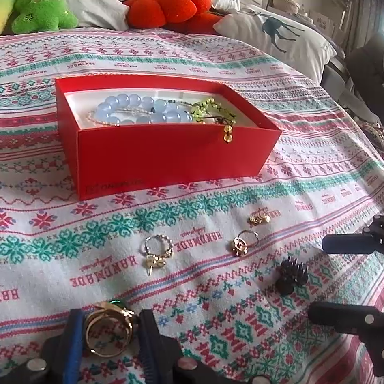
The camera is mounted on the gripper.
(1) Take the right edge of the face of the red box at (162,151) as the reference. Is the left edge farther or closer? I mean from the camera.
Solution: closer
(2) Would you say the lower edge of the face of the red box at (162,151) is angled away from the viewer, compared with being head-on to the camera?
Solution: yes
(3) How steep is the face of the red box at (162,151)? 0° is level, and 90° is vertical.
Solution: 86 degrees
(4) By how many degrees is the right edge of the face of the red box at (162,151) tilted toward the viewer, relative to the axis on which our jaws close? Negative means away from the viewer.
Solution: -17
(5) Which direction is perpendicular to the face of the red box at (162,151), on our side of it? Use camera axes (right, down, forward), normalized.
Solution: x=0.46, y=0.71, z=-0.53
